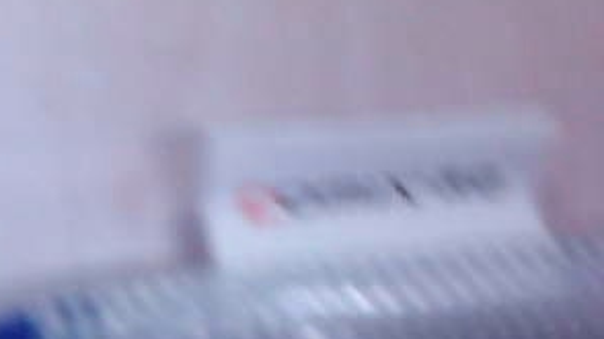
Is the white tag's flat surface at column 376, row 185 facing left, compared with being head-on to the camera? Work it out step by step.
Normal (right, down, forward): (0.37, -0.16, -0.91)
Result: no

